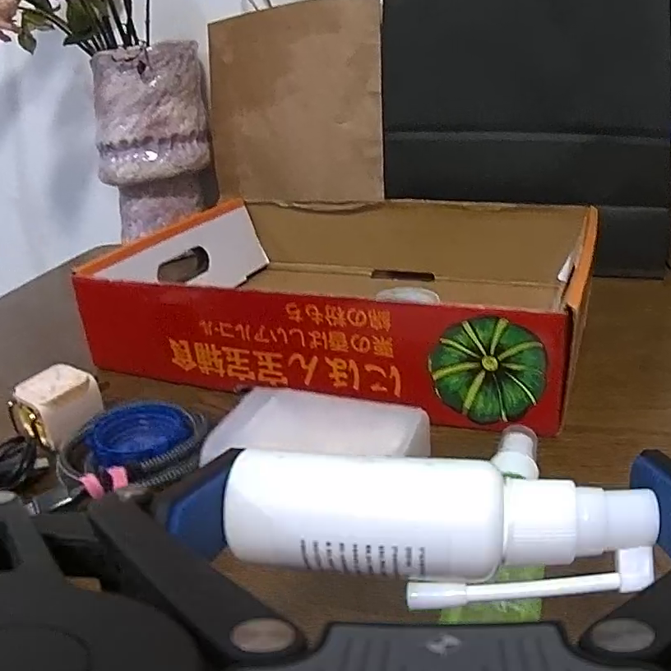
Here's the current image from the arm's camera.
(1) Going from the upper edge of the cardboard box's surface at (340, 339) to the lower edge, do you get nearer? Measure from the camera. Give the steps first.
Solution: Normal (right, down, forward): (-0.42, 0.44, -0.80)
Result: nope
